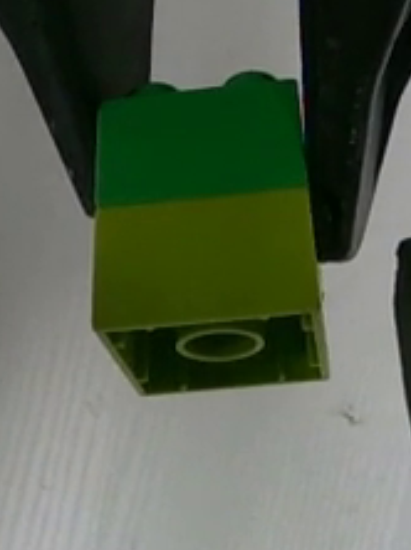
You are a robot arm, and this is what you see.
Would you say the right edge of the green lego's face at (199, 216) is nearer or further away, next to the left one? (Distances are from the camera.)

Nearer

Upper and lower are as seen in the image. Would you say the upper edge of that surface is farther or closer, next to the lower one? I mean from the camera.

Farther

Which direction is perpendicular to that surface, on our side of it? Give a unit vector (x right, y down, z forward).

(-0.19, -0.41, -0.89)

